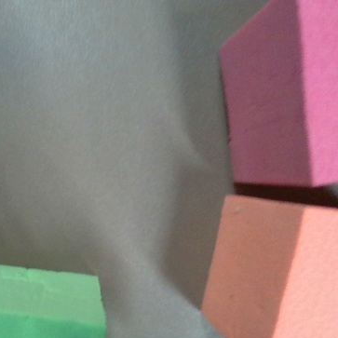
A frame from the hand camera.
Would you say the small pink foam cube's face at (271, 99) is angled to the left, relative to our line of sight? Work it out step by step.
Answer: Normal (right, down, forward): (-0.96, 0.15, -0.22)
Result: yes
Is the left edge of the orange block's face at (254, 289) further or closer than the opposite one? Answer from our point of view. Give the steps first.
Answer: Normal (right, down, forward): (-0.96, -0.16, -0.22)
Result: further
